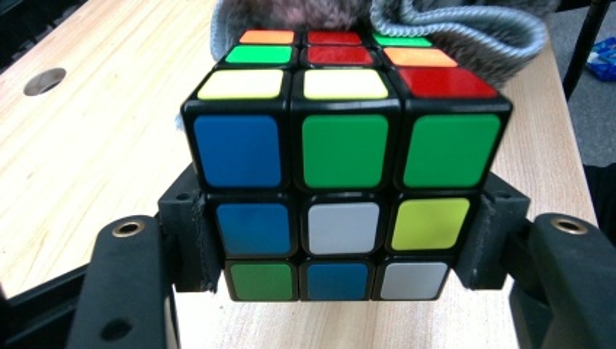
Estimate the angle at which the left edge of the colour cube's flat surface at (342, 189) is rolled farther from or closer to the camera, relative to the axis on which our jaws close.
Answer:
1 degree farther from the camera
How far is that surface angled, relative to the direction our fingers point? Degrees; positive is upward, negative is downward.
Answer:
-16
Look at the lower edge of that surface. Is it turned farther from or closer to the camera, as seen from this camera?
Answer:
farther from the camera
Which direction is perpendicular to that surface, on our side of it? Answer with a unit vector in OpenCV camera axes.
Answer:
x=-0.02, y=0.55, z=-0.83
